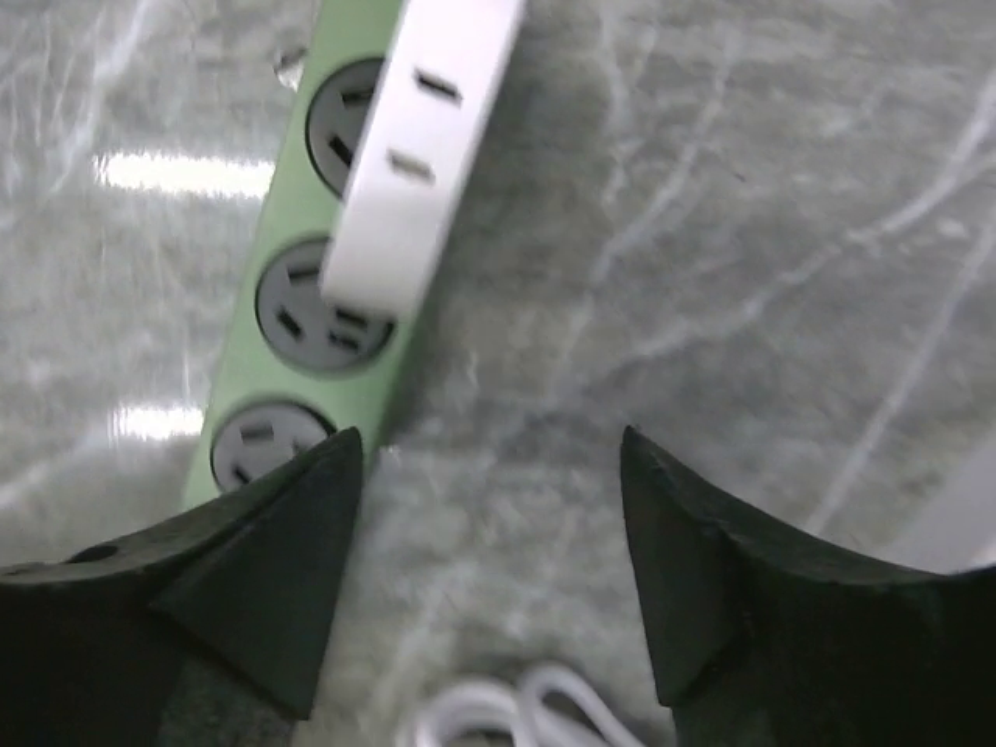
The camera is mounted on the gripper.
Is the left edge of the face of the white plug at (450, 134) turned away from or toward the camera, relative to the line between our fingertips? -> toward the camera
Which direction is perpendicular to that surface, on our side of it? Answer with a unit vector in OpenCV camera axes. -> x=0.15, y=0.28, z=-0.95
